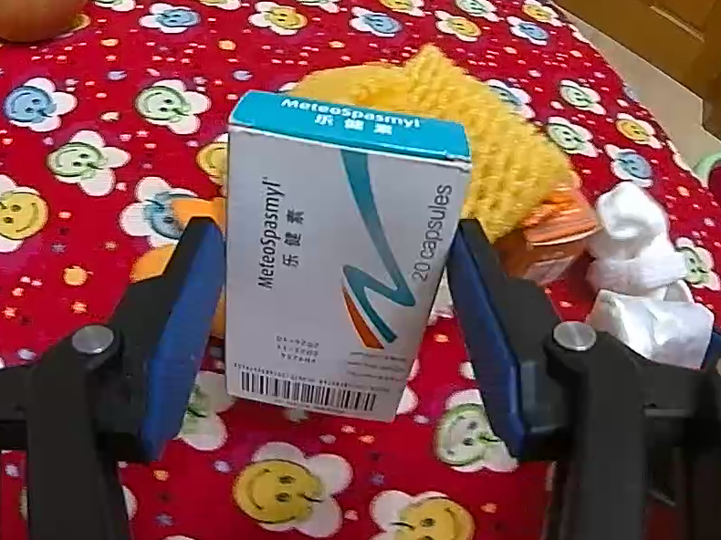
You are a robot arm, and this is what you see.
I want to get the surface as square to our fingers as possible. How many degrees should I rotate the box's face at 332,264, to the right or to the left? turn it right by 7°
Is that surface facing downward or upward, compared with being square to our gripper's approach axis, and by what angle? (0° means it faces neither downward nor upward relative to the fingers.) down by 6°
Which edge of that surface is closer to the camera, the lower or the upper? upper
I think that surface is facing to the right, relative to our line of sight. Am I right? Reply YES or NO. NO
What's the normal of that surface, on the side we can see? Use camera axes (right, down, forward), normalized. (-0.08, 0.64, -0.77)
